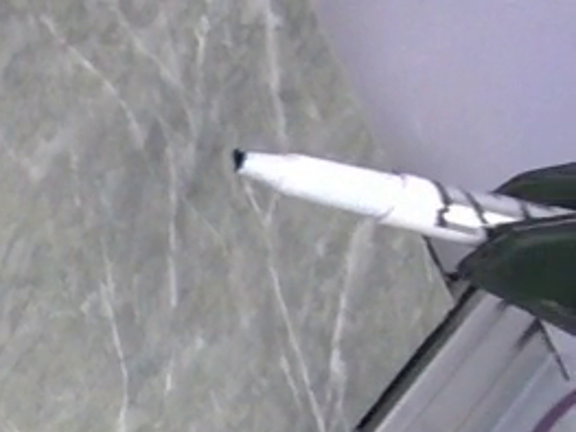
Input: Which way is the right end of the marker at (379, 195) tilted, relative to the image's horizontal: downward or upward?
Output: downward
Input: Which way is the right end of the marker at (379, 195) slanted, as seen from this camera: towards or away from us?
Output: away from us
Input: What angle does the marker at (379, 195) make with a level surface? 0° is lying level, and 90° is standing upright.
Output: 32 degrees
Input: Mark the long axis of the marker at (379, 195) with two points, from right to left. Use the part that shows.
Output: (553, 235) and (231, 159)
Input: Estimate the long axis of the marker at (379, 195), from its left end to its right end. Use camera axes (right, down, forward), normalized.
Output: x=0.91, y=0.34, z=0.25
